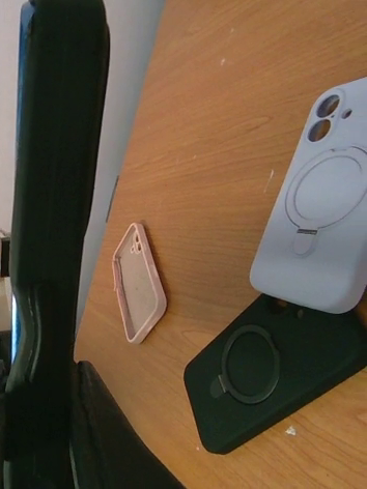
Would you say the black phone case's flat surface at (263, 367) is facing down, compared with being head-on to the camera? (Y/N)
N
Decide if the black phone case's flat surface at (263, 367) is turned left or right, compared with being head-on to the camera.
Left.
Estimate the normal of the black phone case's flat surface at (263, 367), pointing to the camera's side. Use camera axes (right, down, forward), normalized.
[-0.81, -0.24, -0.53]
